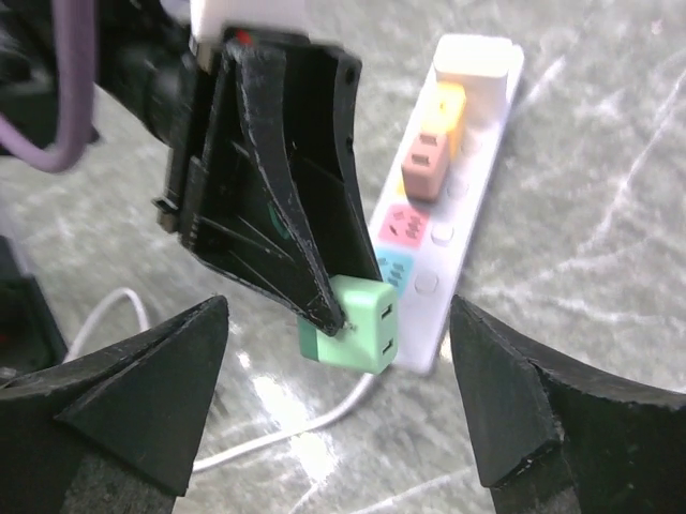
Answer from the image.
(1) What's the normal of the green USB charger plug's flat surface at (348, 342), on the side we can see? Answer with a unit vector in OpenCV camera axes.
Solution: [-0.44, 0.24, -0.87]
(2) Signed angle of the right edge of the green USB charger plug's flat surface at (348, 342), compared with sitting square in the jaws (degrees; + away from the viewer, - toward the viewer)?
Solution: -24
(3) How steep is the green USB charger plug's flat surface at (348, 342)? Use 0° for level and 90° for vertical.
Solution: 39 degrees.
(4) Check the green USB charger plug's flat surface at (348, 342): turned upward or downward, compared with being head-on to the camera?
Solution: Downward.
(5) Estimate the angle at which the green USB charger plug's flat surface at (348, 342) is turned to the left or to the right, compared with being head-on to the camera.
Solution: 28 degrees to the left.
